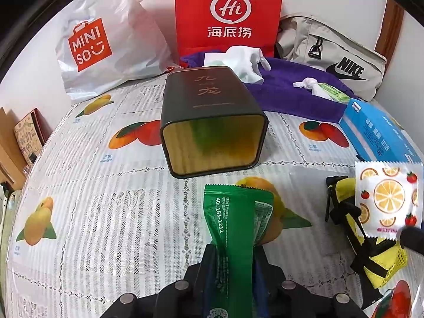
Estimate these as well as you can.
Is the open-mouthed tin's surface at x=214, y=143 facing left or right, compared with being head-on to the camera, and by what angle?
right by 13 degrees
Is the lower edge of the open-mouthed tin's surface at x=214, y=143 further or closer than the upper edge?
further
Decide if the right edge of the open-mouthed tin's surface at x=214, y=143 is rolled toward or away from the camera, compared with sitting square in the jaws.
away from the camera
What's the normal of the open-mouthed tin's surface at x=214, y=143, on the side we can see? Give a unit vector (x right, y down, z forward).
(0.17, 0.71, -0.68)
